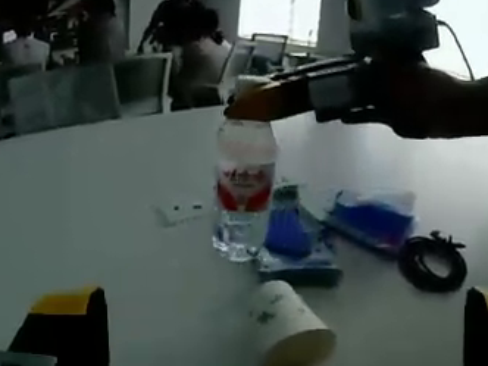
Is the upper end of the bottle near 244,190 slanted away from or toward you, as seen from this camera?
toward

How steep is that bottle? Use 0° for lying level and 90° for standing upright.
83°

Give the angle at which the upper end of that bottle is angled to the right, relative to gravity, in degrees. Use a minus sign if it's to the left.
5

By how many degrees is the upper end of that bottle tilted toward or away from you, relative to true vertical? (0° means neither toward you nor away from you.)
toward by 5°

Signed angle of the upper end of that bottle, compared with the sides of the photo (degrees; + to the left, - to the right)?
-5

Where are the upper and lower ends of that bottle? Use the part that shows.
251,120 and 239,260

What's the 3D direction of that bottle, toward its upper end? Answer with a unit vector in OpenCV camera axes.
(0.08, -0.82, -0.57)

